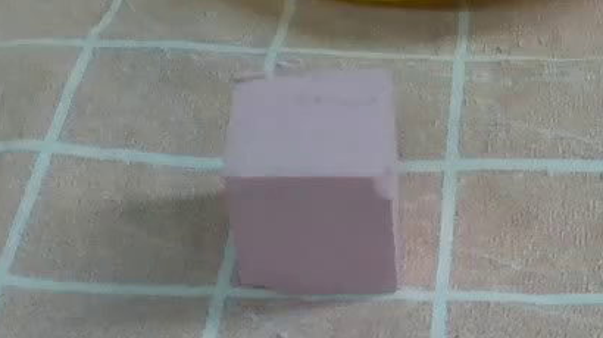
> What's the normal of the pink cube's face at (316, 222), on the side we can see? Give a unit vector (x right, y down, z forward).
[-0.11, 0.68, -0.73]
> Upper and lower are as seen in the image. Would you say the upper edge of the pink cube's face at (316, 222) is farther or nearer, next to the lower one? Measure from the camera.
nearer
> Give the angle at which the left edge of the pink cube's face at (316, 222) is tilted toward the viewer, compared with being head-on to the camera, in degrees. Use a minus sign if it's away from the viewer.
-8
